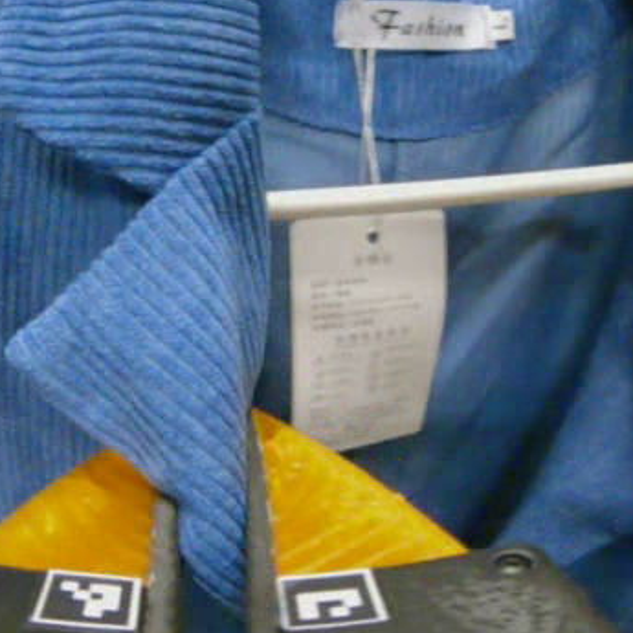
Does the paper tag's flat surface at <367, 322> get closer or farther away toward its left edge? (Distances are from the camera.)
Closer.

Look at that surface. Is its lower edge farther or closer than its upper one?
Farther.

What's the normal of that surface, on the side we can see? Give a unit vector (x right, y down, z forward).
[0.22, 0.32, -0.92]

